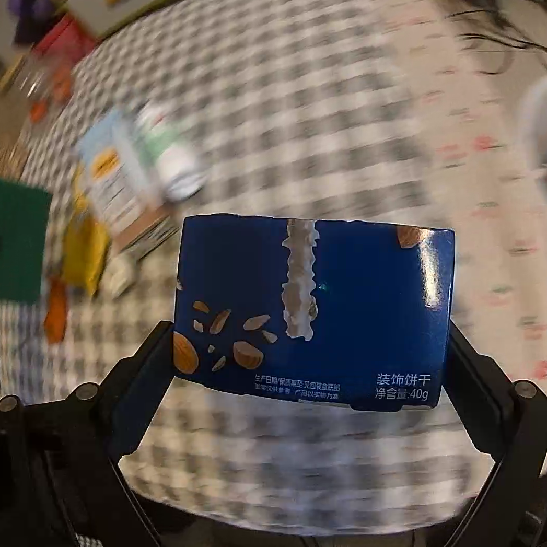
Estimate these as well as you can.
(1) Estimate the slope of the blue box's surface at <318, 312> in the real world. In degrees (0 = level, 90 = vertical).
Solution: 10°
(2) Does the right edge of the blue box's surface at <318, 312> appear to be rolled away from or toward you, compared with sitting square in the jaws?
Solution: toward
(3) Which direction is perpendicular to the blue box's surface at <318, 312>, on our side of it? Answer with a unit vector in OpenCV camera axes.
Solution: (-0.24, -0.06, -0.97)
